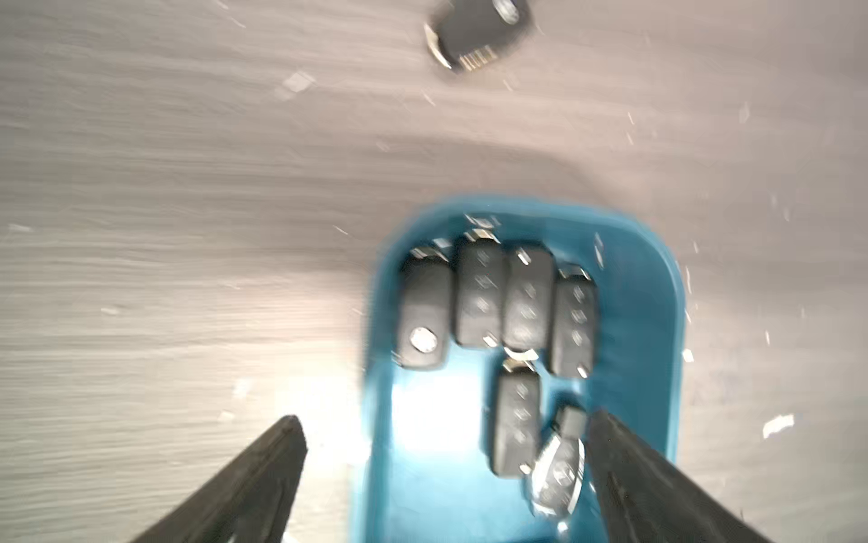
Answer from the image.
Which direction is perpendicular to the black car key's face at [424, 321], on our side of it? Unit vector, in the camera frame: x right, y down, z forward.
[0.23, 0.03, -0.97]

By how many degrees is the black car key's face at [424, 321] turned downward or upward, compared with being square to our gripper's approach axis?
27 deg up

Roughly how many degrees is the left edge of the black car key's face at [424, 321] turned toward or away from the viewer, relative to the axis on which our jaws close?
14 deg toward

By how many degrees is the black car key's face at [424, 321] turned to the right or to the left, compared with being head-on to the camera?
11 deg right

